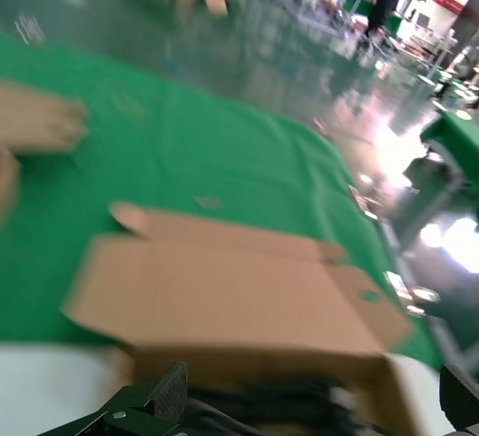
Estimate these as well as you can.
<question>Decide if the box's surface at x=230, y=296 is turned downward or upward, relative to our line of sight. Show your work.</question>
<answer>Normal (right, down, forward): [0.25, -0.89, -0.38]
Result: up</answer>
